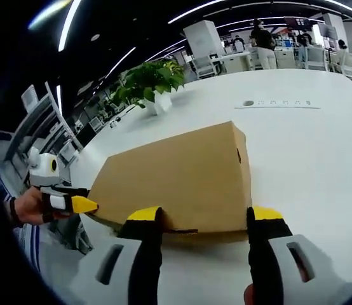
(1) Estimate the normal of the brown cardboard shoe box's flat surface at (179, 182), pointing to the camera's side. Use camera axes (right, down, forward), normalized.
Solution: (-0.46, -0.68, -0.56)
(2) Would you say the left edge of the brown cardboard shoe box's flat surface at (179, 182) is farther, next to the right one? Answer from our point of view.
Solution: Yes
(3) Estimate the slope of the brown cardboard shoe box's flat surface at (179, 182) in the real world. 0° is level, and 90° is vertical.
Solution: 1 degree
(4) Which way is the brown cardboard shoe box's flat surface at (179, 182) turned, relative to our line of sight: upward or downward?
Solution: Upward
